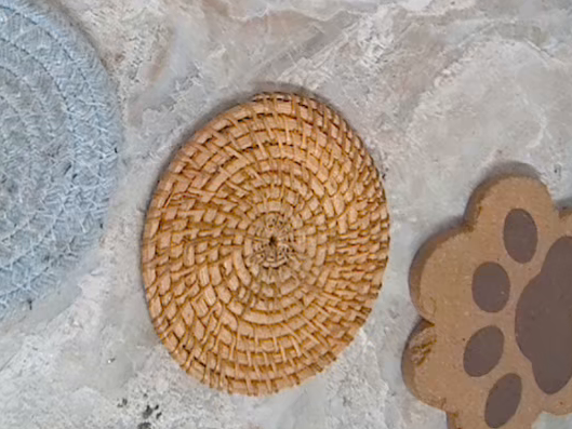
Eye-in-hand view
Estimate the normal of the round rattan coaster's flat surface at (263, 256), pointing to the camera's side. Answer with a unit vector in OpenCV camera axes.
x=0.51, y=0.21, z=-0.84
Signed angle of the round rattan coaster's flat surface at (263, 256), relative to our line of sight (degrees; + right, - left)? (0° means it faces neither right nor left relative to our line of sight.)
30
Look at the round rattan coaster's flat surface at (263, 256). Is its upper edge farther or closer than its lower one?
Closer
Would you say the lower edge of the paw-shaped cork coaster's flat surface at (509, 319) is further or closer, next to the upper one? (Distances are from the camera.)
Further
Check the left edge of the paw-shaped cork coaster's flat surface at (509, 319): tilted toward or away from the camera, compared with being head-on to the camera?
Toward
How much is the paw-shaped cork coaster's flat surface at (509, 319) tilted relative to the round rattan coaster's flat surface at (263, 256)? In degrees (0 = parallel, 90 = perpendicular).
1°
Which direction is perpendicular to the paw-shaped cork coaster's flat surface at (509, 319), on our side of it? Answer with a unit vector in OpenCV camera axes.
x=0.52, y=0.22, z=-0.83
